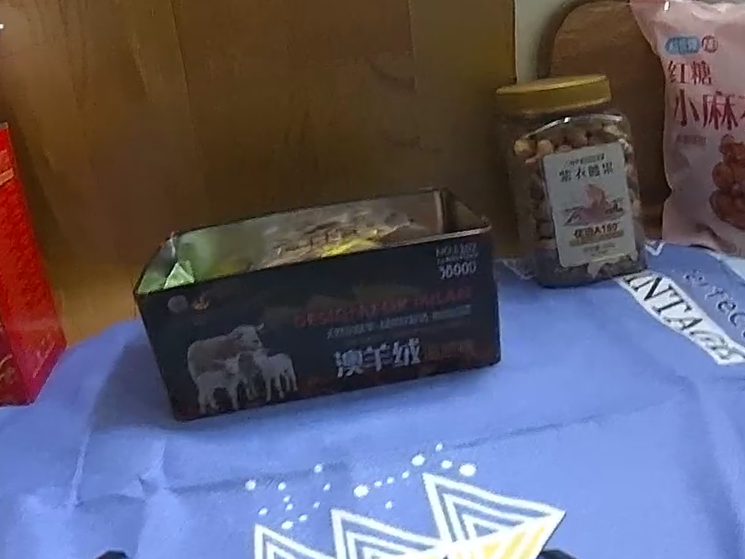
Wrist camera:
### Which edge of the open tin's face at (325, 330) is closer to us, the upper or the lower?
upper

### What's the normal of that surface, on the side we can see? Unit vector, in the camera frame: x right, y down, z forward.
(0.15, 0.33, -0.93)

